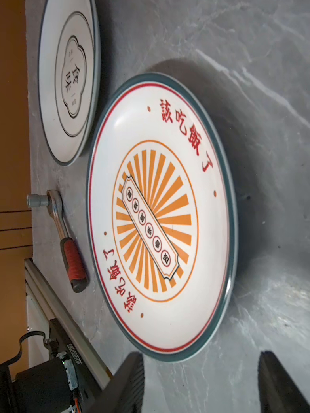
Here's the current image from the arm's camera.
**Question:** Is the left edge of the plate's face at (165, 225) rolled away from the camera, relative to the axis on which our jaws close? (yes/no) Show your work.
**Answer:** Normal (right, down, forward): (-0.82, 0.04, -0.57)
Line between the fingertips: (0.99, 0.00, -0.16)
Result: yes

